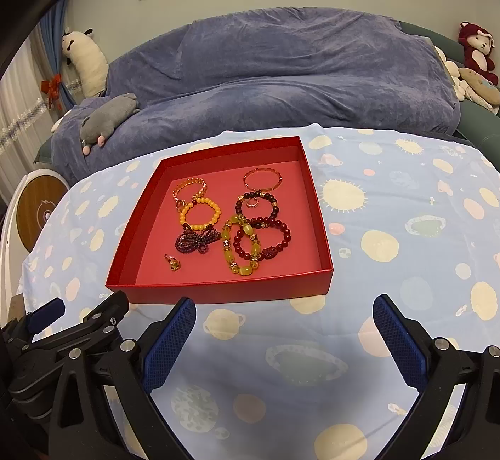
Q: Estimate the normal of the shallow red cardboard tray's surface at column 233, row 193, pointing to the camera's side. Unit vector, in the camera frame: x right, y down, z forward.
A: (-0.20, -0.63, -0.75)
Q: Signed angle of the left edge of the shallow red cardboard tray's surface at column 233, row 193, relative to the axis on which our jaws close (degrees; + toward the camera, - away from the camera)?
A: -5
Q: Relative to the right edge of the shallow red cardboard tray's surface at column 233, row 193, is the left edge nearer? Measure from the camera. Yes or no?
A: no
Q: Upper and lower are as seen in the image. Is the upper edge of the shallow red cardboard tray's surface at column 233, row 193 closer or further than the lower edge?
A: further
